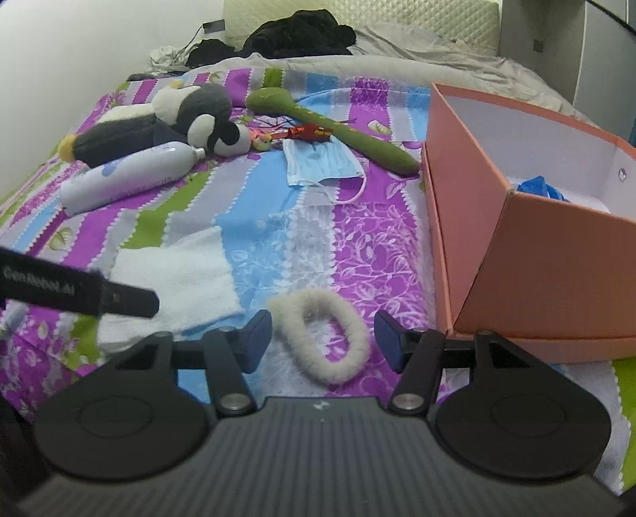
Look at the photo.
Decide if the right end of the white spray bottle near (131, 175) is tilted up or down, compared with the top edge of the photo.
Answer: Up.
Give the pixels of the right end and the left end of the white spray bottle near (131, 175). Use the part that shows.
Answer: (205, 151) and (60, 205)
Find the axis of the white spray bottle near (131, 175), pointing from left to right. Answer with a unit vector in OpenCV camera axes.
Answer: [0.85, -0.35, 0.39]
